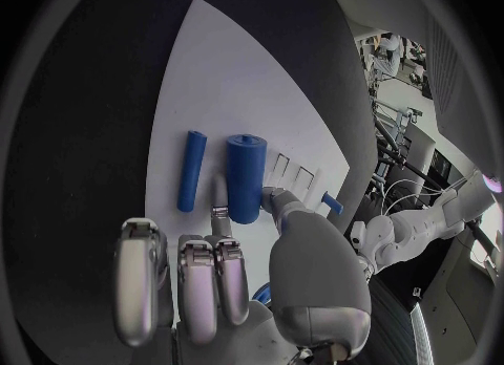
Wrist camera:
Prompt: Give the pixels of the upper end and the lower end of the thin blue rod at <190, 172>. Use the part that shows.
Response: <198, 132> and <184, 212>

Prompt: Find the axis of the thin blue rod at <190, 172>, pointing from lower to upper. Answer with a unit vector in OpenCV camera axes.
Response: (0.36, -0.90, -0.24)

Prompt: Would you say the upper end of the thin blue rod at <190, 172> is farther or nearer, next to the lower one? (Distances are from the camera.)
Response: nearer

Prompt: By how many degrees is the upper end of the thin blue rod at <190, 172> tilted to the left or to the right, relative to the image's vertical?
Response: 10 degrees right

